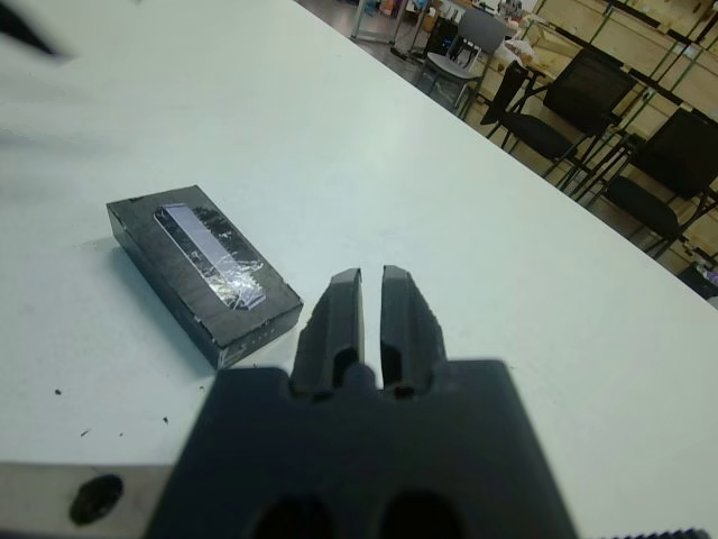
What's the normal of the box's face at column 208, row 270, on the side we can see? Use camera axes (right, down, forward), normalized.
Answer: (0.30, -0.64, -0.71)
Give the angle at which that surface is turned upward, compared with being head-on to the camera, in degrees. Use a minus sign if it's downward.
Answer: 39
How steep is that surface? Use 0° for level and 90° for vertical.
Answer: 4 degrees.
